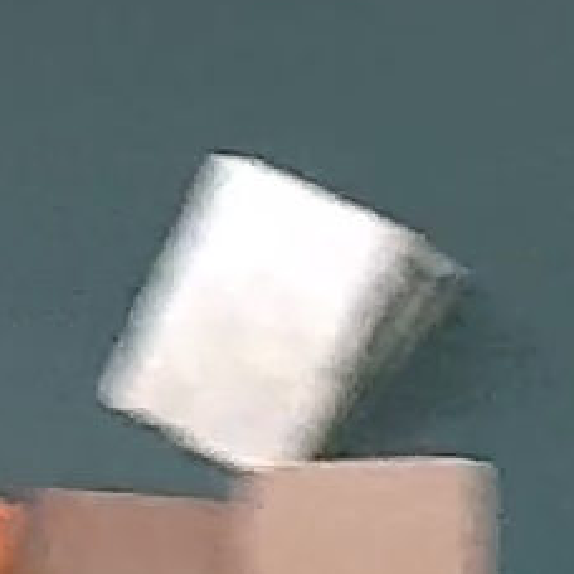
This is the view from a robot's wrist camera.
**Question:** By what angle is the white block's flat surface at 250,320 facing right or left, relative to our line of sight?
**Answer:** Left by 17 degrees

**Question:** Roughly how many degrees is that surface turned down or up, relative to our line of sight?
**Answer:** Up by 5 degrees

